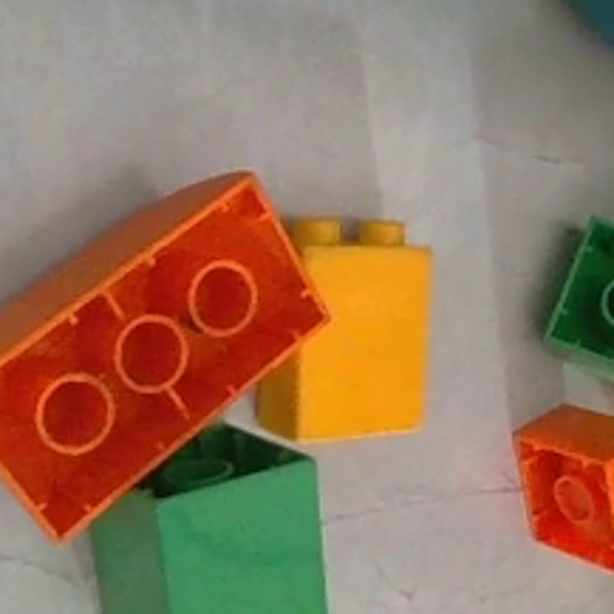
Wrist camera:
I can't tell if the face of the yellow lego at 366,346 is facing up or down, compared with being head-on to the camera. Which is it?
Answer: down
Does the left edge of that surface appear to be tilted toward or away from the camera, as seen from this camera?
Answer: toward
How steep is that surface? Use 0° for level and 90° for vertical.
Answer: 0°
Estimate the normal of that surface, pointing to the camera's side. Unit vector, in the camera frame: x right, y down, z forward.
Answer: x=0.54, y=0.12, z=-0.83
